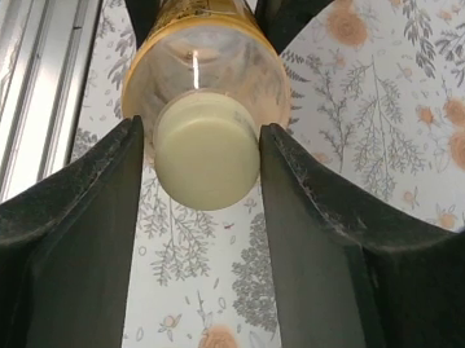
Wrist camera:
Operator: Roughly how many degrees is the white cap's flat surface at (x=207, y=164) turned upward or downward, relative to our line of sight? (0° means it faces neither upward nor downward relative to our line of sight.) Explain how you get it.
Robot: Normal (right, down, forward): [0.04, 0.47, -0.88]
Result: downward by 27°
